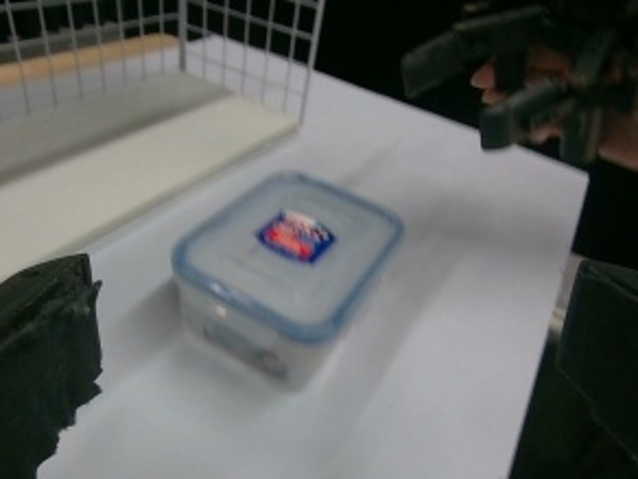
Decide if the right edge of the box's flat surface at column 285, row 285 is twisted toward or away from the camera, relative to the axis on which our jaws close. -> away
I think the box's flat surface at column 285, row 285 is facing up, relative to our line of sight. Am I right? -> yes
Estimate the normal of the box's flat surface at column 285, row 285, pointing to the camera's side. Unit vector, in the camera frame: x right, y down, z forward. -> [0.20, -0.77, -0.60]
